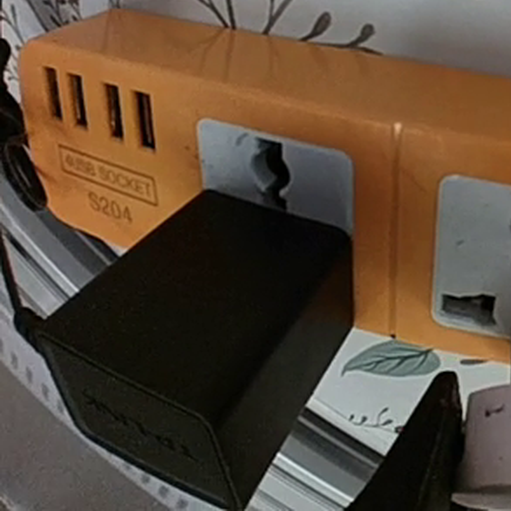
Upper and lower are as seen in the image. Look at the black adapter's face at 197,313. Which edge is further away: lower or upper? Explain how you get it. Normal (right, down, forward): x=-0.06, y=-0.81, z=-0.59
Result: Upper.
